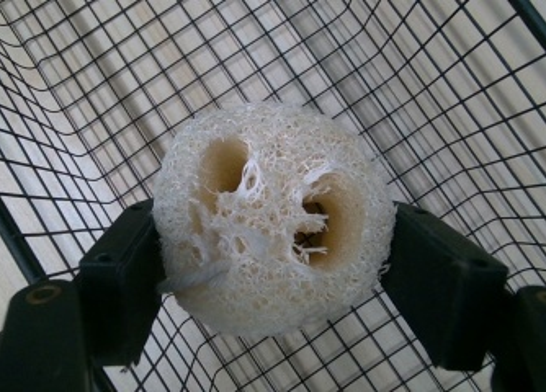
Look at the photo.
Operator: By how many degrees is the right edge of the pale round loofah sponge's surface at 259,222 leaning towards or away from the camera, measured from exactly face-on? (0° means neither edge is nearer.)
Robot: Away by 6°.
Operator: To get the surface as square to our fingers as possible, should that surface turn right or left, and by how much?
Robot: Turn it left by 2°.
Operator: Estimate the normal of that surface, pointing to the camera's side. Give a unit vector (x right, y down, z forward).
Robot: [0.14, -0.17, -0.98]
